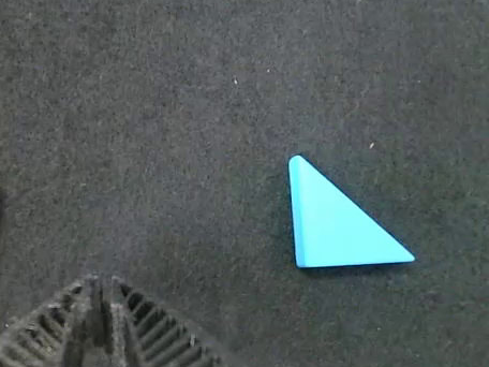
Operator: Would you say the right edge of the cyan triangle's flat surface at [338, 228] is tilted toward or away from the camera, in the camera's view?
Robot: Away.
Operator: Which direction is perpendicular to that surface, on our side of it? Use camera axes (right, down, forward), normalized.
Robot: (0.26, -0.17, -0.95)
